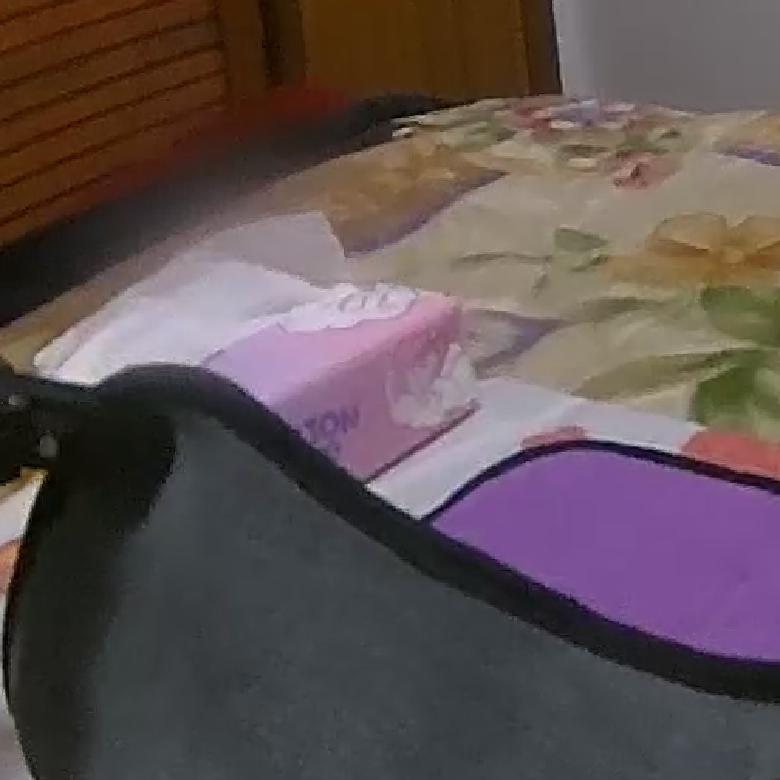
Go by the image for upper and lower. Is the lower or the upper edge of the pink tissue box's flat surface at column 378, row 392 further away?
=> the lower edge
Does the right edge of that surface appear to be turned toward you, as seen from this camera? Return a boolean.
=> false
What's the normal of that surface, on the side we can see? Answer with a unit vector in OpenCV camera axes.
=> (0.65, 0.19, -0.74)
